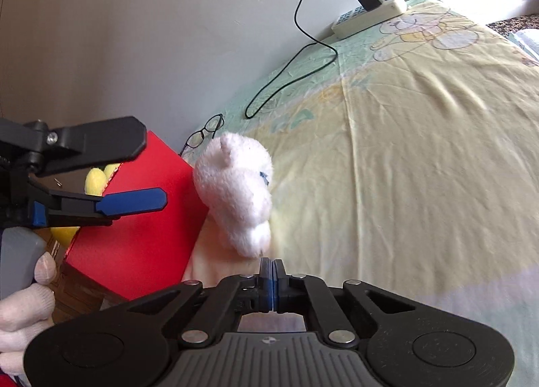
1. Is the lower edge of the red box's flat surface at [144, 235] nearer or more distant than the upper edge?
nearer
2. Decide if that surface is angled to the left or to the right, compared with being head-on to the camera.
right
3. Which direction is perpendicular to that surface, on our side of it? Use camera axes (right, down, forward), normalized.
x=0.76, y=-0.27, z=-0.59
